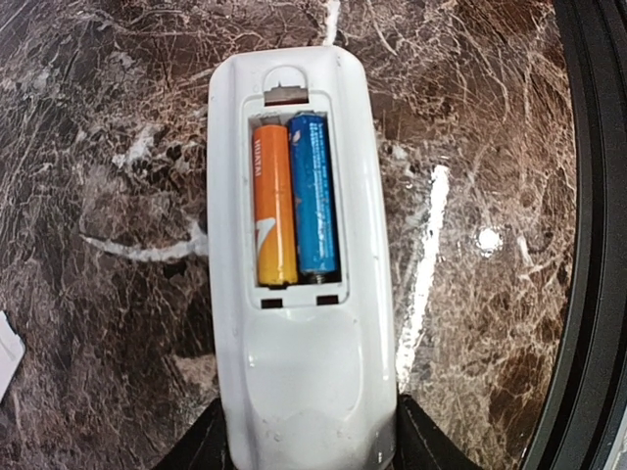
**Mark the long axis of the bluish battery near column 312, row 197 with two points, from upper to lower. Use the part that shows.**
column 306, row 113 and column 319, row 281

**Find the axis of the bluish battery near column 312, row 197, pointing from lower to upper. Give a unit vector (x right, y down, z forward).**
(-0.07, -0.99, 0.13)

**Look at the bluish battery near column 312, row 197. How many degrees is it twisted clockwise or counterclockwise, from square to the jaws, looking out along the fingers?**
CCW by 4°

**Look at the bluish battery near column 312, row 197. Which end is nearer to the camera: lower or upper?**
Lower

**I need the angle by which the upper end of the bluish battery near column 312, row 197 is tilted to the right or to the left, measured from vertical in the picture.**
Left by 4°

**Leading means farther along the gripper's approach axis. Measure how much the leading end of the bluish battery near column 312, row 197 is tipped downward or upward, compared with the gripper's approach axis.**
Up by 59°

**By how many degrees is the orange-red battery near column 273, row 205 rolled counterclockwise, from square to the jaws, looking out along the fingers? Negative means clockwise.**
4

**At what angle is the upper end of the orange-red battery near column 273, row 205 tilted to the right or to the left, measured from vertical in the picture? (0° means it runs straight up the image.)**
Left by 3°

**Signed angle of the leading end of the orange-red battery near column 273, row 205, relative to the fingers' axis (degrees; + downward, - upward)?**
-58

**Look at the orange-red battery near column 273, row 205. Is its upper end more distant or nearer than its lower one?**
More distant

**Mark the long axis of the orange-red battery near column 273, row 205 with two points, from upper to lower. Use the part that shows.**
column 269, row 125 and column 279, row 285

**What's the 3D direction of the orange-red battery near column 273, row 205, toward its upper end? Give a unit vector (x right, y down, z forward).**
(-0.08, -0.99, 0.14)

